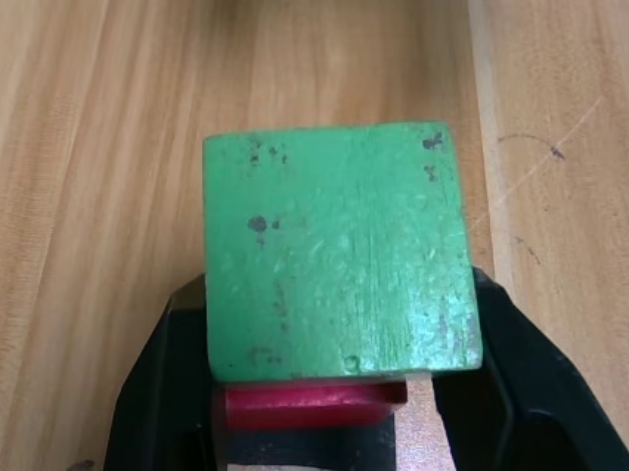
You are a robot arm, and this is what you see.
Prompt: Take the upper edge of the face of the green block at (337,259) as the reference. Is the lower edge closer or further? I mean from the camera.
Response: Closer.

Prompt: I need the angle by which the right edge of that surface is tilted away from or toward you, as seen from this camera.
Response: Away from me by 6 degrees.

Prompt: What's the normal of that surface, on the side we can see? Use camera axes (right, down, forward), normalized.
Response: x=0.07, y=-0.27, z=-0.96

